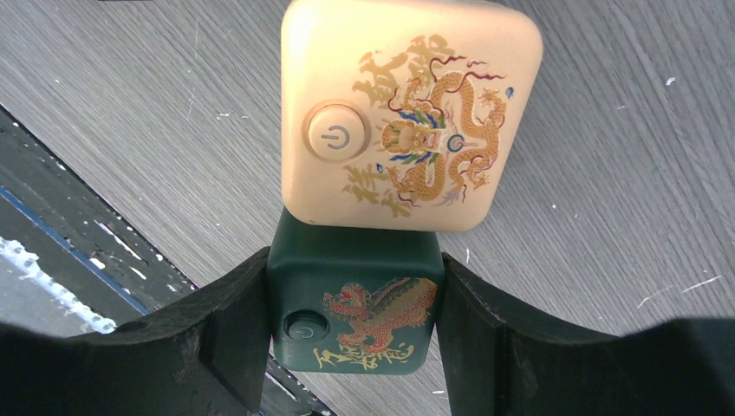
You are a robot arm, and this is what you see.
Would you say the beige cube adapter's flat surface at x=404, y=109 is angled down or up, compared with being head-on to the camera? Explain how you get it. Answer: Normal (right, down, forward): (0.01, 0.51, -0.86)
Result: Down
